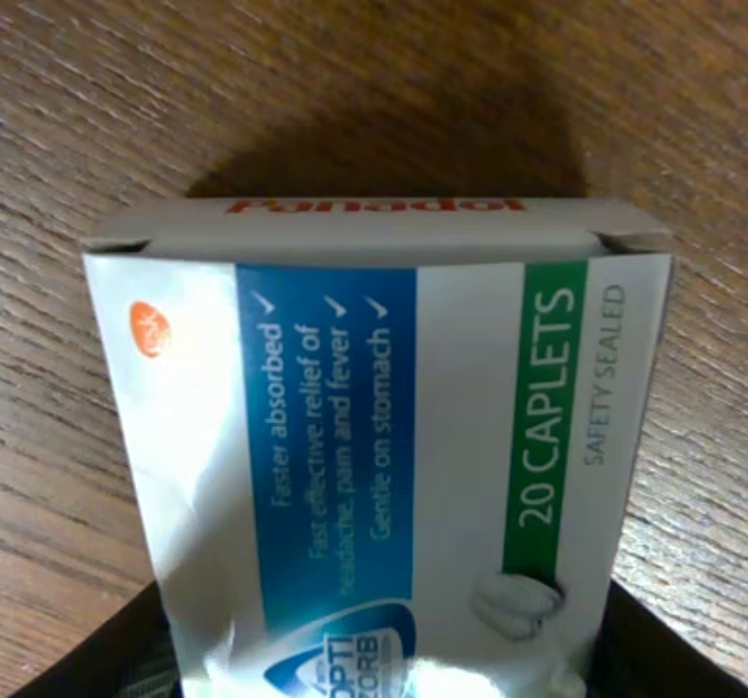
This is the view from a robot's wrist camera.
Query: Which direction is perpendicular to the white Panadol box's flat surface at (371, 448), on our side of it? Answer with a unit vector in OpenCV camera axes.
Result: x=0.00, y=0.35, z=-0.94
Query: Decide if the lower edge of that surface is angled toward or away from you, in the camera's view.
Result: Away
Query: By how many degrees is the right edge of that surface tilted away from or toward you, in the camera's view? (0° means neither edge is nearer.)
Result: 0°
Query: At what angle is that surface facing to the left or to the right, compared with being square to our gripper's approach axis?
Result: Right by 1°
